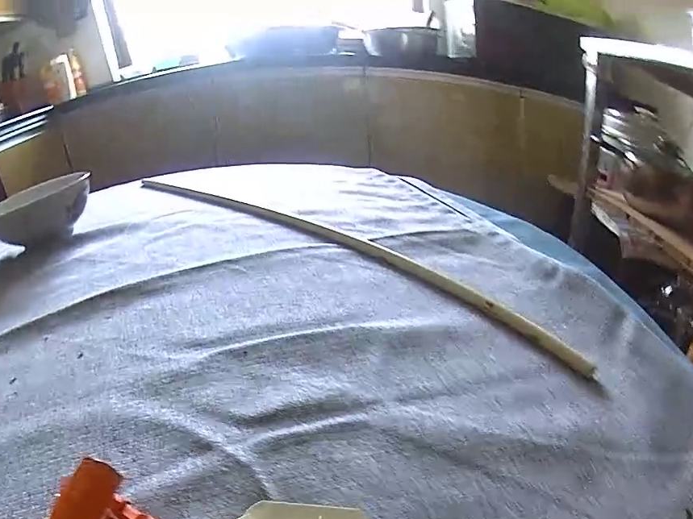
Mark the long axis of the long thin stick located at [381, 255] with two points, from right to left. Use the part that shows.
[600, 378] and [140, 184]
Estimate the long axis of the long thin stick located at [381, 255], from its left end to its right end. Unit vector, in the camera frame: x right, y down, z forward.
(0.65, 0.28, -0.71)
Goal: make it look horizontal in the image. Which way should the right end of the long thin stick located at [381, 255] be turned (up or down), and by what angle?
Turn it 23° up.
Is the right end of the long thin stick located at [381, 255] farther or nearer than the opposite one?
Nearer.
